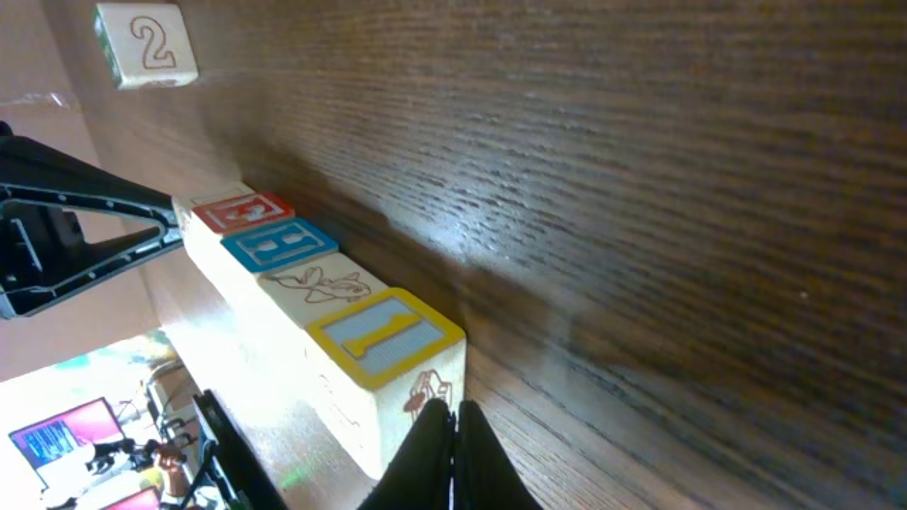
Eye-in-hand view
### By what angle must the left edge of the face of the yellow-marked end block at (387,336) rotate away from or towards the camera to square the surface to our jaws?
0°

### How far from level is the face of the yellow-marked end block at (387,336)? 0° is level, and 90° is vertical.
88°

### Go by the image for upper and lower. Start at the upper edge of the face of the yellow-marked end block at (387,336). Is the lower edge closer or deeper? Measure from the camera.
closer

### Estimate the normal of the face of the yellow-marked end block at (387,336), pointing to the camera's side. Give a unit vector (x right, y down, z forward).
(0.01, -0.86, -0.50)

